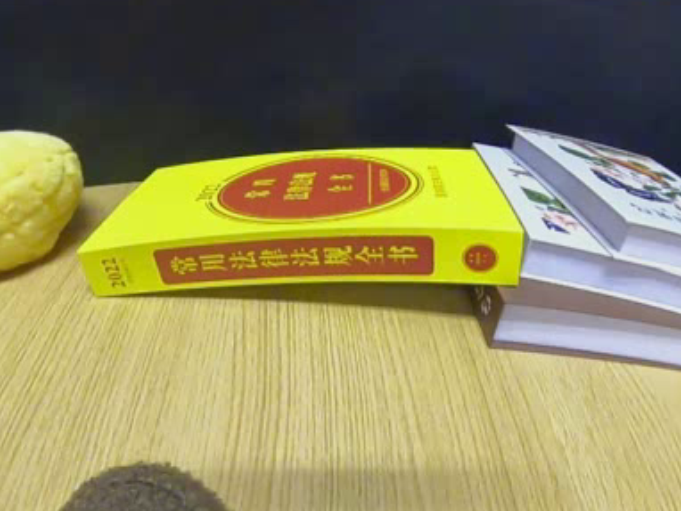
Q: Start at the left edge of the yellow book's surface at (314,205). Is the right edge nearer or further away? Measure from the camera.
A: Nearer.
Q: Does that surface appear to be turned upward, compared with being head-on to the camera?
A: Yes.
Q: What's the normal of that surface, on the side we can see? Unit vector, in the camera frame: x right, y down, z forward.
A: x=-0.07, y=-0.87, z=-0.48
